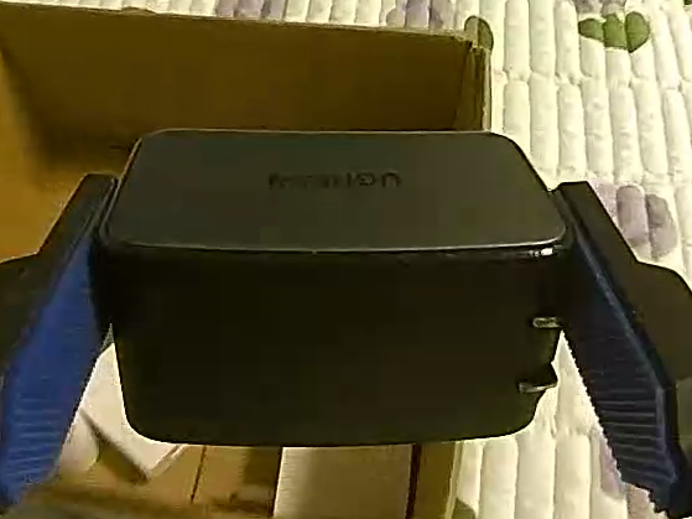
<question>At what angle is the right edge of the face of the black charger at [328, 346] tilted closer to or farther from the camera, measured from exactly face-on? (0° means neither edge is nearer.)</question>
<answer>closer by 2 degrees</answer>
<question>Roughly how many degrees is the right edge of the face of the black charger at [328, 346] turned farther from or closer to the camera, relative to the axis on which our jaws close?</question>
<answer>closer by 1 degree</answer>
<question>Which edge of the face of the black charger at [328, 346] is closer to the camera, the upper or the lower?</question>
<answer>upper</answer>
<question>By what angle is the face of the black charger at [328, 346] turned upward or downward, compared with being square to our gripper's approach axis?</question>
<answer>down by 4 degrees</answer>
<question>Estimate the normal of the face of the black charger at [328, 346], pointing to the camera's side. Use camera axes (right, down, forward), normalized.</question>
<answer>[0.00, 0.64, -0.77]</answer>
